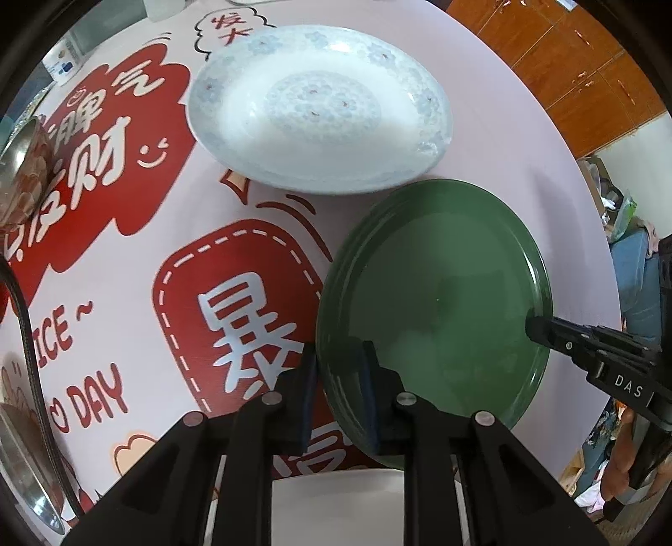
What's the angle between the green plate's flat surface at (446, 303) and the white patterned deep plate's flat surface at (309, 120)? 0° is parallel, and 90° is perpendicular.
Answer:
4 degrees
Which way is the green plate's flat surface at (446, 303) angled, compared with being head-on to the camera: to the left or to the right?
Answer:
right
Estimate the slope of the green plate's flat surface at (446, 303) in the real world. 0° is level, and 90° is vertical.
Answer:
1 degree
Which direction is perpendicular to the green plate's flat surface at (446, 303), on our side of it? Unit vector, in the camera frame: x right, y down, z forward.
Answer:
(0.15, -0.15, -0.98)
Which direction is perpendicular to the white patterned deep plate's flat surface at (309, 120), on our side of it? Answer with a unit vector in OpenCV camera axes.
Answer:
(0.21, -0.12, -0.97)
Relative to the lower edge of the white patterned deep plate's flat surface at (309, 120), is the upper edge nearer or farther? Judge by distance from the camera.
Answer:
farther
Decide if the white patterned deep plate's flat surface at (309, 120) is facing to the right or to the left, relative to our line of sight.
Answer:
right
